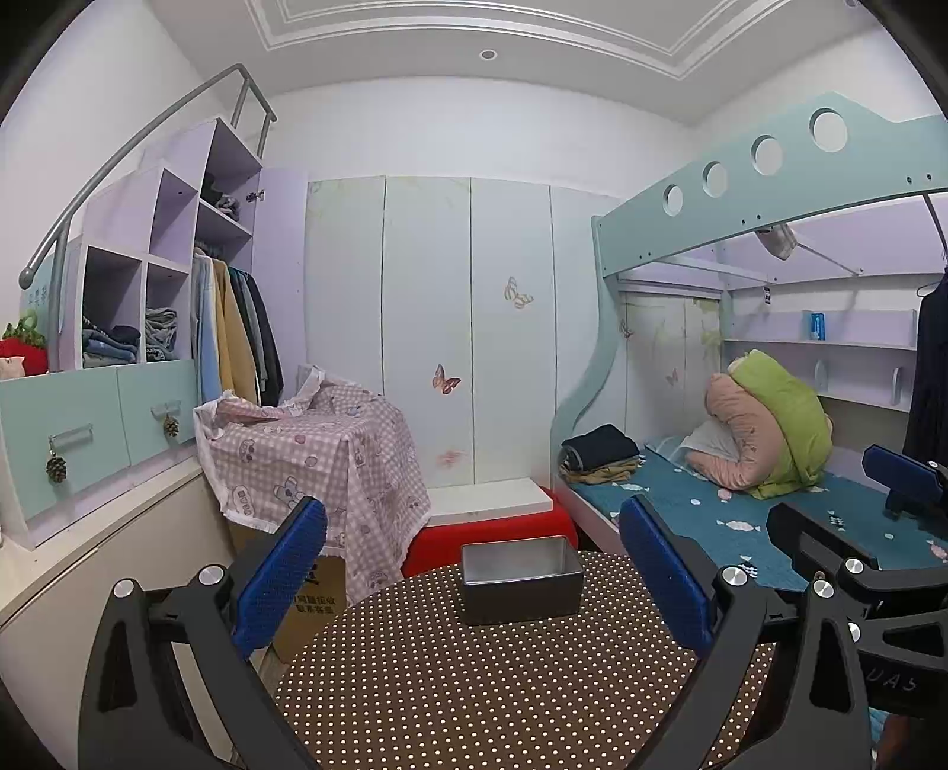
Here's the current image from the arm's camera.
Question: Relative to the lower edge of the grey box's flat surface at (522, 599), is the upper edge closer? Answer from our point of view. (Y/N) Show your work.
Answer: Normal (right, down, forward): (0.05, 0.11, -0.99)
Result: Y

